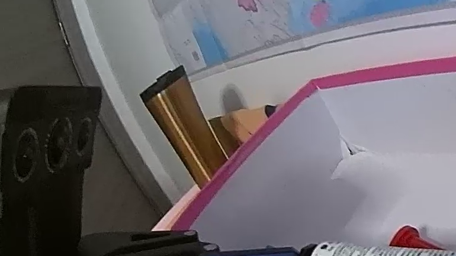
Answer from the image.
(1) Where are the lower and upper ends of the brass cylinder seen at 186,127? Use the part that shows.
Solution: 214,177 and 161,76
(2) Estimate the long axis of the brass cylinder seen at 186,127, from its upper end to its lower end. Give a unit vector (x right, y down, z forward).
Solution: [0.47, 0.83, 0.30]
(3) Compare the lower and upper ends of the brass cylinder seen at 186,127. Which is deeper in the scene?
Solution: The lower end.
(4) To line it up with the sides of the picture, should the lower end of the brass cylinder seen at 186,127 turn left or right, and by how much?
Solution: Turn it 28° left.
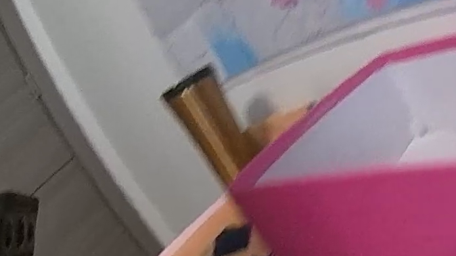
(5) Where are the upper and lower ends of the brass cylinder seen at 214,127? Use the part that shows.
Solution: 184,79 and 245,175
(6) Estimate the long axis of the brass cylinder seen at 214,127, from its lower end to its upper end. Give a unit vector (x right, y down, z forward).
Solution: [-0.53, -0.83, -0.20]
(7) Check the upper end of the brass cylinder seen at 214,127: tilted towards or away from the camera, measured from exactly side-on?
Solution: Towards the camera.
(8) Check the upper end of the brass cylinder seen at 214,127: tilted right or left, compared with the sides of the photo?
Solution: Left.
